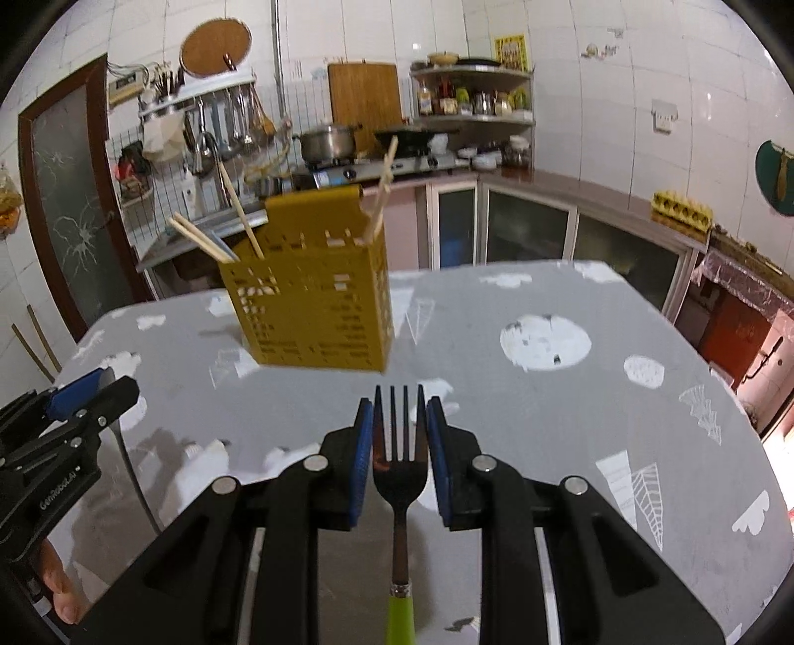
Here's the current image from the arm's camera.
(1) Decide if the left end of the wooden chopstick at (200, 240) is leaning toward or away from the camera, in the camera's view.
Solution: Toward the camera.
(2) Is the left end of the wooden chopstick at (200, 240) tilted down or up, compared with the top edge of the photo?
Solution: Up.
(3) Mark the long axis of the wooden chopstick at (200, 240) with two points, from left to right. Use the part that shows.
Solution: (171, 217) and (230, 263)
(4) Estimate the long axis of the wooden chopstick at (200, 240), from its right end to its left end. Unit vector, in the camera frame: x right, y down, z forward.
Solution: (-0.48, -0.46, -0.75)
